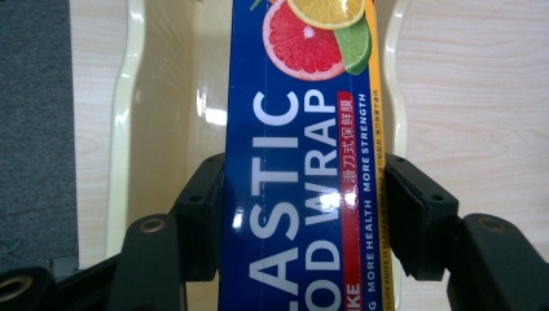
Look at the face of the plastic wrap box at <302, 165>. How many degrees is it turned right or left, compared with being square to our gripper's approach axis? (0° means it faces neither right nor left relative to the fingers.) Right by 1 degree.
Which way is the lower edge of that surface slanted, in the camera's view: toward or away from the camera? Toward the camera.
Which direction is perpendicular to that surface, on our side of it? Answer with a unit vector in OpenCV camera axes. (0.02, -0.20, -0.98)
